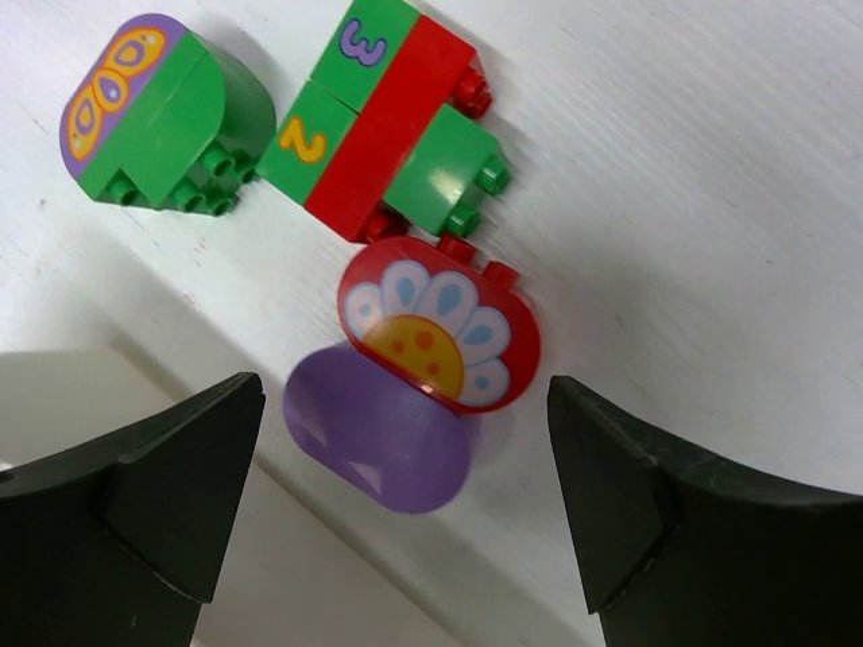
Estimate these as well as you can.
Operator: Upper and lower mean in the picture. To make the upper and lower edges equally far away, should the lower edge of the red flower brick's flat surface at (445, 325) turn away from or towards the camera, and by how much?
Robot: Turn it 6° towards the camera
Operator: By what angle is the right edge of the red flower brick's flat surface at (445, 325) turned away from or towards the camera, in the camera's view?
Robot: 10° towards
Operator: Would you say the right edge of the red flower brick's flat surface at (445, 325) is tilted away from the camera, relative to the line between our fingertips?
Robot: No
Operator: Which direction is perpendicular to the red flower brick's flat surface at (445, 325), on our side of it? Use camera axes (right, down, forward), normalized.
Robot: [-0.20, 0.10, -0.98]
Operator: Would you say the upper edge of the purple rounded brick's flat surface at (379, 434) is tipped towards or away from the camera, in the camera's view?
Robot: Towards
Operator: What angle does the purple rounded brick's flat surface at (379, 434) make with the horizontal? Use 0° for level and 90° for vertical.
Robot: 1°
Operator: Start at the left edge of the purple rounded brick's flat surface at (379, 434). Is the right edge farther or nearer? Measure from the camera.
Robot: Nearer
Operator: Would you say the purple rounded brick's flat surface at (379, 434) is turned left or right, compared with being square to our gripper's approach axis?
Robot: Left
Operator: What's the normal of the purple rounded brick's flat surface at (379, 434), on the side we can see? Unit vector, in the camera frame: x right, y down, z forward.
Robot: [-0.21, 0.11, -0.97]
